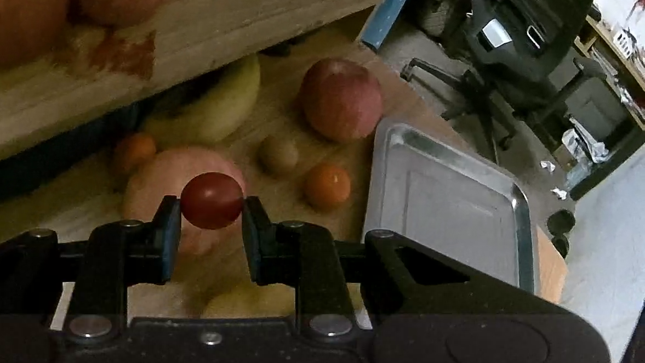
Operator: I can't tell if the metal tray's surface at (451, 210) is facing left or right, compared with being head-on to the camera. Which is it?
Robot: right
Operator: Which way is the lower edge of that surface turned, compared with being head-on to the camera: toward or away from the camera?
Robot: toward
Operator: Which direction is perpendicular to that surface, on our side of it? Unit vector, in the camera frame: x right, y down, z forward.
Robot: (0.43, -0.48, -0.76)
